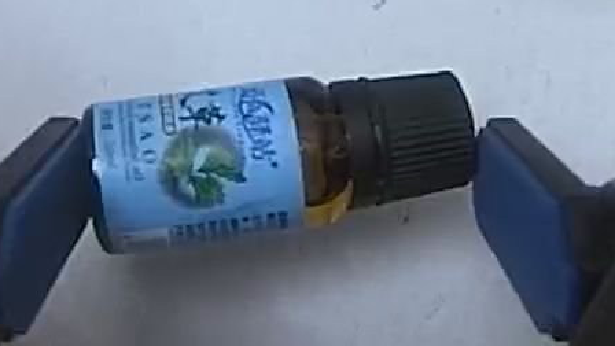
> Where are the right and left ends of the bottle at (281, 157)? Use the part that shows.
(474, 123) and (88, 184)
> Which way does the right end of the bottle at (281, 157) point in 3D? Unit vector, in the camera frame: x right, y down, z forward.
x=0.97, y=-0.16, z=0.16
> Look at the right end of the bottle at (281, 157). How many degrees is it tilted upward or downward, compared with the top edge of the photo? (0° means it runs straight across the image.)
Upward by 9°
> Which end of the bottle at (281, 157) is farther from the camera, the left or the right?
The right end
